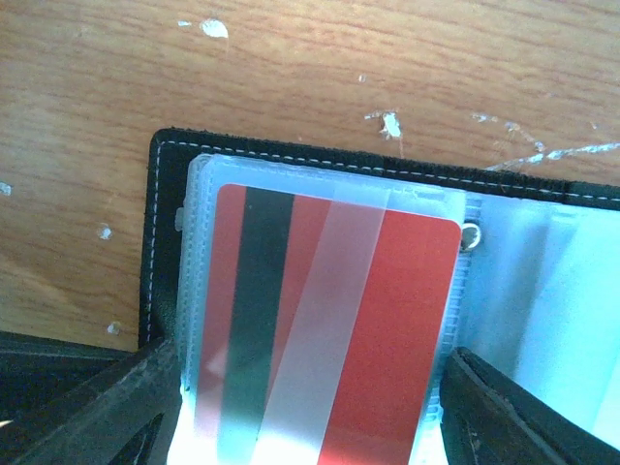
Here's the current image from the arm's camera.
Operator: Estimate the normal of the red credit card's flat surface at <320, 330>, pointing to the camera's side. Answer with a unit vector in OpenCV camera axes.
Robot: x=-0.10, y=0.18, z=-0.98
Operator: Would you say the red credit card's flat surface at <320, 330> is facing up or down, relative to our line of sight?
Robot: down
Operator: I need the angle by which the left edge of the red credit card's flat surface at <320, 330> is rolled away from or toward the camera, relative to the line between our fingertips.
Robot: away from the camera by 5°
